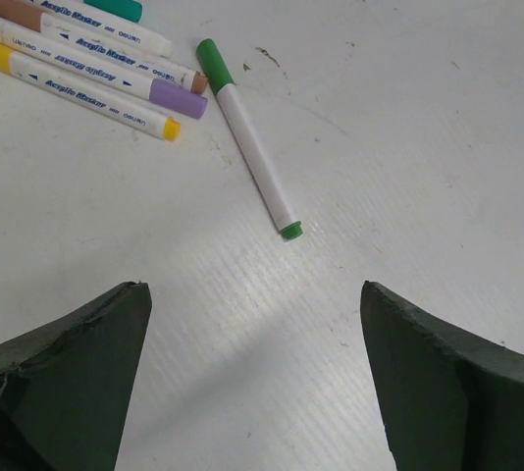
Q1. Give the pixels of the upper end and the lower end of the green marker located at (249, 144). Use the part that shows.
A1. (202, 41) and (293, 239)

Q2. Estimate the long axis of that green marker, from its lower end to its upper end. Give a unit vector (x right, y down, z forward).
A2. (-0.41, -0.91, 0.09)

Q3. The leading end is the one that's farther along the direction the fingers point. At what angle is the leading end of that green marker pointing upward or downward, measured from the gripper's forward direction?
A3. 34° up

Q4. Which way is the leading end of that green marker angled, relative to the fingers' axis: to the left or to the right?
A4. left

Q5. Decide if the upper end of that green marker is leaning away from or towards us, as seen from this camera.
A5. away

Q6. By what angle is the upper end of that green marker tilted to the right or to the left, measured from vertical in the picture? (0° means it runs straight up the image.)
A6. 25° left

